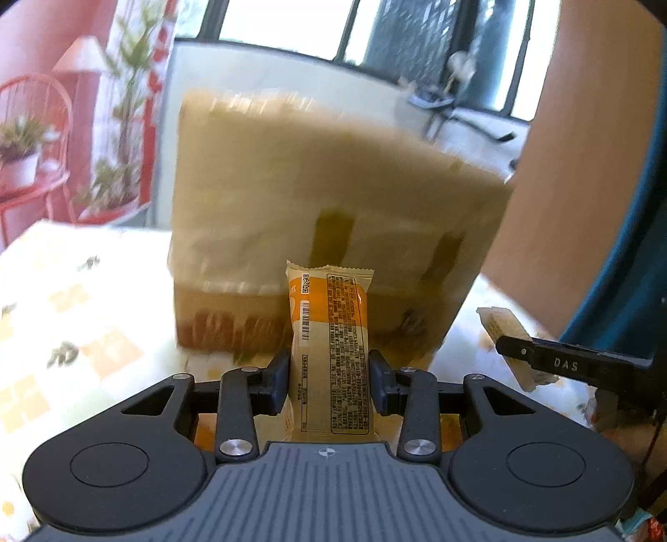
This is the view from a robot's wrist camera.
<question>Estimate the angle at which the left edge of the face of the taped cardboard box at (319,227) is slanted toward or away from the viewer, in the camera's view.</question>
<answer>13 degrees toward</answer>
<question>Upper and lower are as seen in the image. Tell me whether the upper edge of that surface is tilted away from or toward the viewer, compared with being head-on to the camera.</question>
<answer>Toward</answer>
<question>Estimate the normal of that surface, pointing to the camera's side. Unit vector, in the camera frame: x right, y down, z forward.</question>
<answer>(0.25, 0.53, -0.81)</answer>
